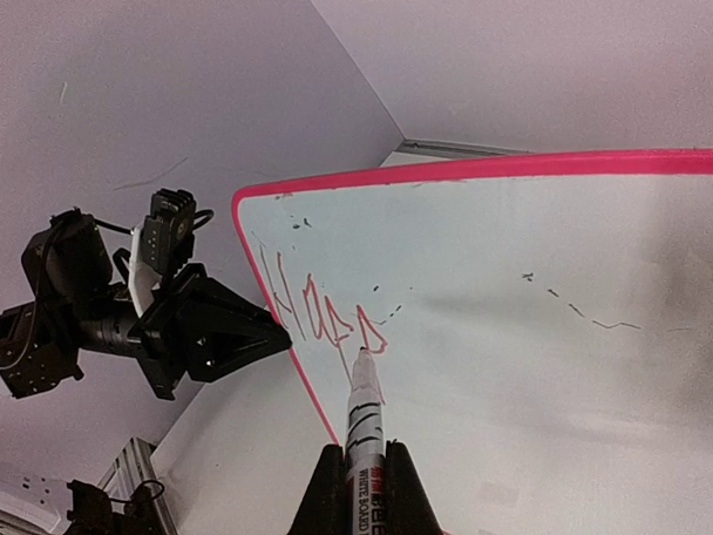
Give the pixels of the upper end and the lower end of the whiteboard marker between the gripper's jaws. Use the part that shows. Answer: column 365, row 347 and column 364, row 534
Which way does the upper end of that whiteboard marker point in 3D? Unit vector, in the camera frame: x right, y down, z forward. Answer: (0.03, -0.21, 0.98)
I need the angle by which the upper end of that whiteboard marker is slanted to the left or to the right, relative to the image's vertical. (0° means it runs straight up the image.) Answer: 0 degrees
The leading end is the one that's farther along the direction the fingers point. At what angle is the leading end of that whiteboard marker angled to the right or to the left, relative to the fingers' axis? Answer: 0 degrees
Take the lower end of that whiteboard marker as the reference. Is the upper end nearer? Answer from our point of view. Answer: no
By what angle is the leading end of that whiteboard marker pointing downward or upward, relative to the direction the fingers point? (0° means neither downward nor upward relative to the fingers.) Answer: down by 16 degrees
